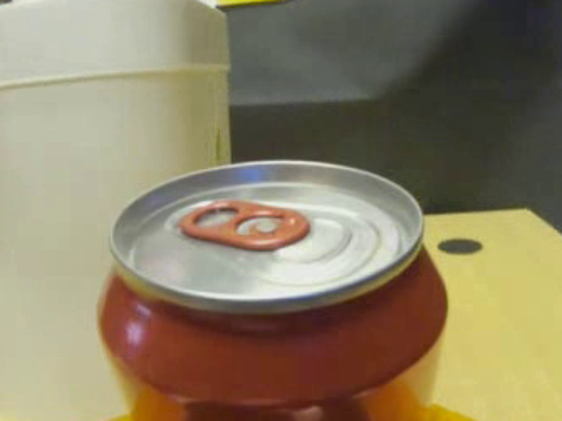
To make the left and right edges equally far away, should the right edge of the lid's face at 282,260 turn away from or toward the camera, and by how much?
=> turn it 6 deg away from the camera
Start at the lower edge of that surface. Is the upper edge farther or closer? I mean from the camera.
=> farther
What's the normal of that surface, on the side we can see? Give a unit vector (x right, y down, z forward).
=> (-0.06, -0.86, -0.50)
